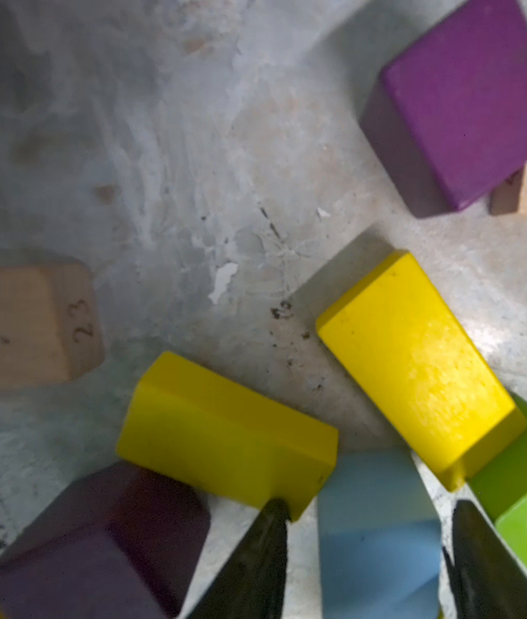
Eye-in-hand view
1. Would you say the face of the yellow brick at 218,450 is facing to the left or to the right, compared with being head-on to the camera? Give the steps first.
Normal (right, down, forward): [-0.21, 0.25, -0.94]
Result: left
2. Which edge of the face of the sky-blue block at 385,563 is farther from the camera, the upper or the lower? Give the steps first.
Normal (right, down, forward): [-0.19, 0.15, -0.97]
Result: lower
